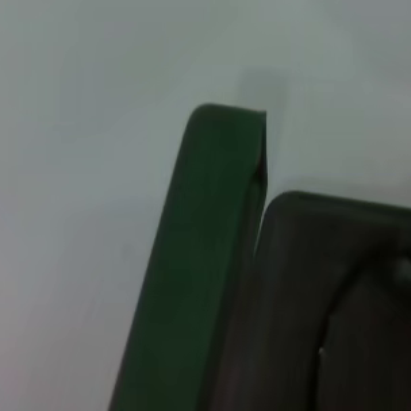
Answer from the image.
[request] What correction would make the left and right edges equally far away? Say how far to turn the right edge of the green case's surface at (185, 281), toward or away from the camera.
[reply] Turn it away from the camera by 7°.
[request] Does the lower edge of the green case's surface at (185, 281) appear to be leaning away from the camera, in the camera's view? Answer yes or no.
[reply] No.
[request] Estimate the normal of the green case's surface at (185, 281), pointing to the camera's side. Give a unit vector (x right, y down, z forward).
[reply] x=-0.10, y=-0.27, z=-0.96
